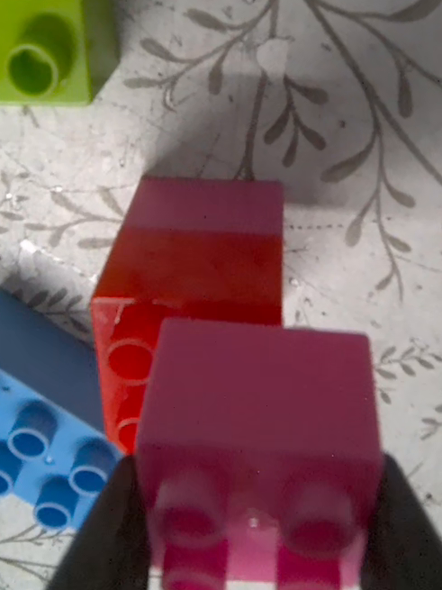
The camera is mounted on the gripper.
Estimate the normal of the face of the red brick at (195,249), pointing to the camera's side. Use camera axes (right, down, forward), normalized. (-0.01, -0.74, -0.68)
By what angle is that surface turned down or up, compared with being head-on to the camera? 51° up
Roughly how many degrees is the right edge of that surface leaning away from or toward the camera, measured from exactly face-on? 3° toward the camera
